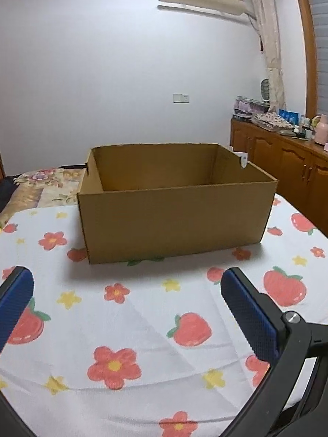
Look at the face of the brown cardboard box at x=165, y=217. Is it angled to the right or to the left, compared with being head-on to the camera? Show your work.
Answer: Normal (right, down, forward): x=0.23, y=0.57, z=-0.79
Result: to the right
